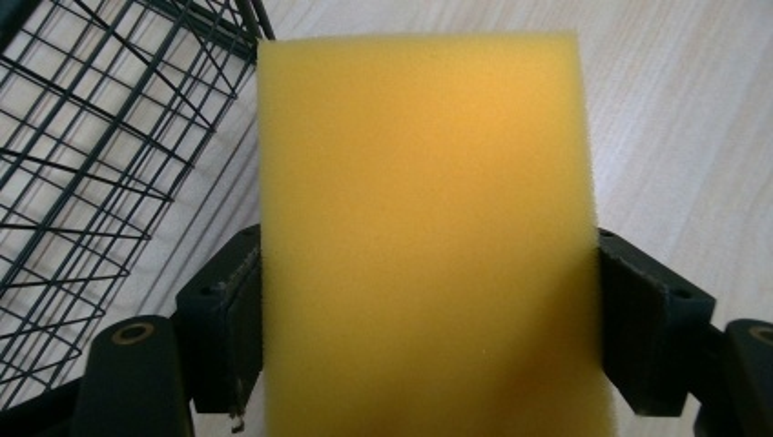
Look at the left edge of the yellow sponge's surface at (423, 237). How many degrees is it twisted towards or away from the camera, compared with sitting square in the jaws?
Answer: towards the camera by 1°
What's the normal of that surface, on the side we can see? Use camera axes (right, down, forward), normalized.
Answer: (0.01, -0.02, -1.00)
